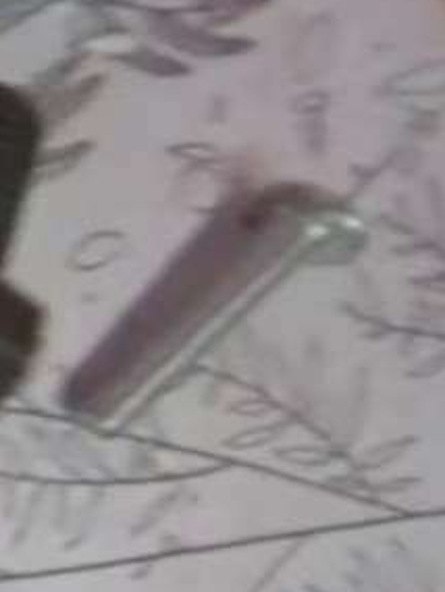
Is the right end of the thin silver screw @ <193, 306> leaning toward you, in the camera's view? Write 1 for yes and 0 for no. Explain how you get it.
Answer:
Ends: right <324, 186>; left <74, 415>
Axis, left to right (right, down, forward): [0.53, -0.60, 0.59]
Result: 0
